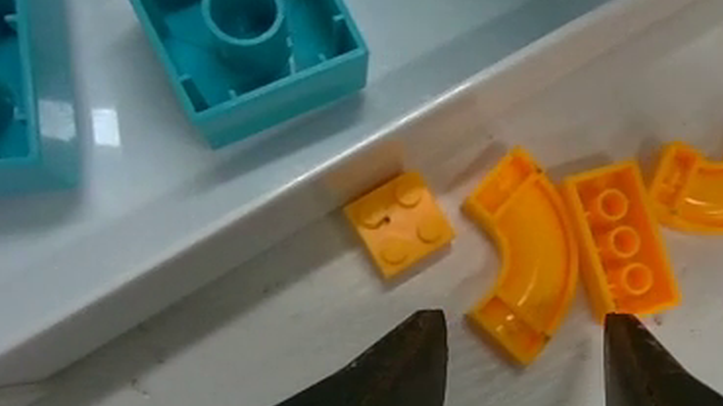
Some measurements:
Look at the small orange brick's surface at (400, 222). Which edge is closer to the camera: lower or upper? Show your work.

Normal (right, down, forward): (0.00, -0.20, -0.98)
Result: the lower edge

